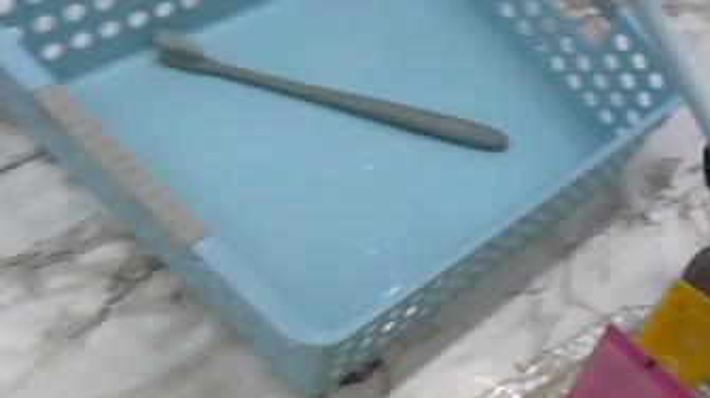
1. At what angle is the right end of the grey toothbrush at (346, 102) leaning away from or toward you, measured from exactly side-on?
1 degree away from me.
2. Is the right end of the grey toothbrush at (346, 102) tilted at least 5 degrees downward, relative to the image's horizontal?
Yes.
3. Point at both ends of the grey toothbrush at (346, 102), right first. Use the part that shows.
(507, 143) and (155, 52)
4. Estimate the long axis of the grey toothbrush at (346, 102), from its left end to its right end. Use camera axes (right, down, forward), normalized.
[0.99, 0.15, 0.04]
